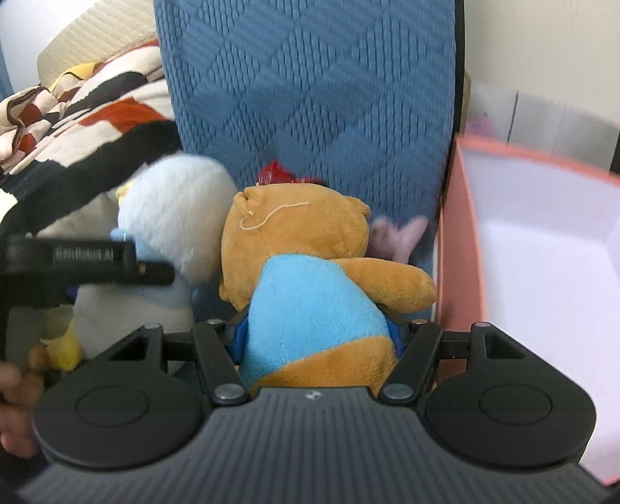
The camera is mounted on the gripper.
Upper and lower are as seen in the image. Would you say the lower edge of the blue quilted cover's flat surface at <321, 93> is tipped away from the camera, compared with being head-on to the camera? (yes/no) yes
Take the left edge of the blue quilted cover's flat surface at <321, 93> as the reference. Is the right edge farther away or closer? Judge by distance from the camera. closer
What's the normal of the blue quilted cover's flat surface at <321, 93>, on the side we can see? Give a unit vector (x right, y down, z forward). x=-0.36, y=0.67, z=-0.65
